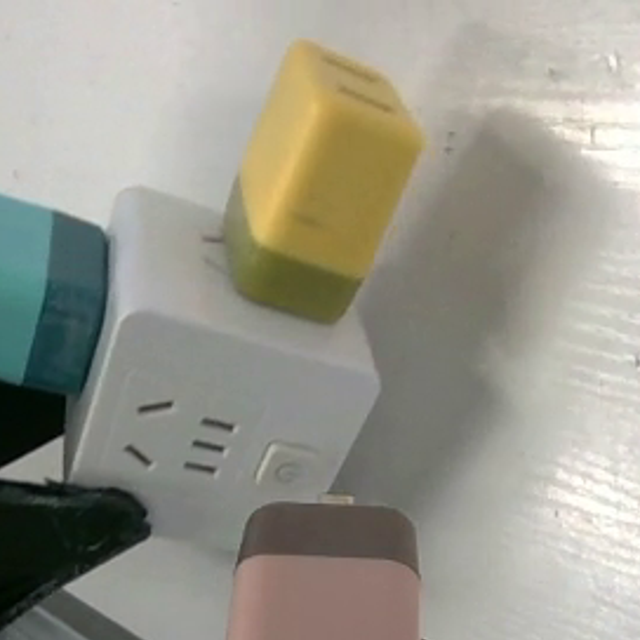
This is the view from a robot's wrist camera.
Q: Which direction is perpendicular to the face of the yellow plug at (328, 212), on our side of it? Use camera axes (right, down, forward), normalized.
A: x=0.15, y=0.49, z=-0.86
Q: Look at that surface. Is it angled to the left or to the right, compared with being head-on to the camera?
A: Right
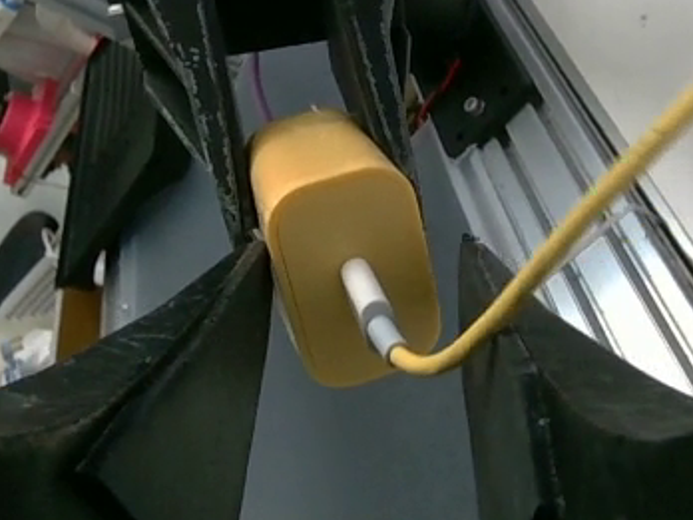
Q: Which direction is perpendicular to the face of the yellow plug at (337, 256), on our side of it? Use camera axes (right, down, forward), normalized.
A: x=0.20, y=0.36, z=-0.91
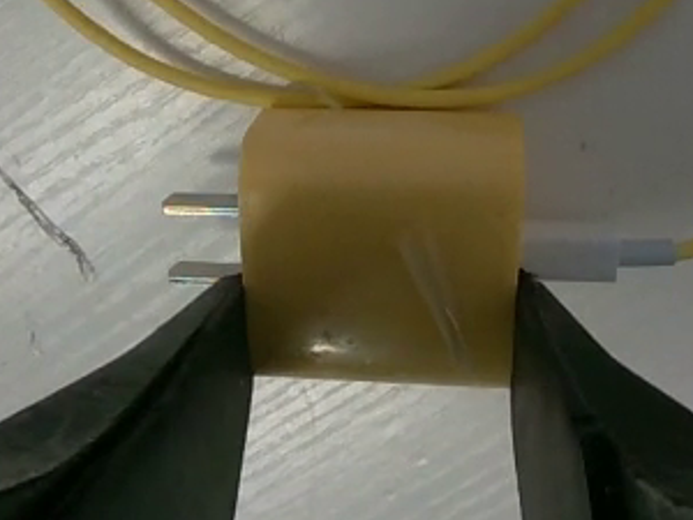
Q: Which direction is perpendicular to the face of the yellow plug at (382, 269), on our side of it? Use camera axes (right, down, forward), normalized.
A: x=-0.14, y=0.37, z=-0.92
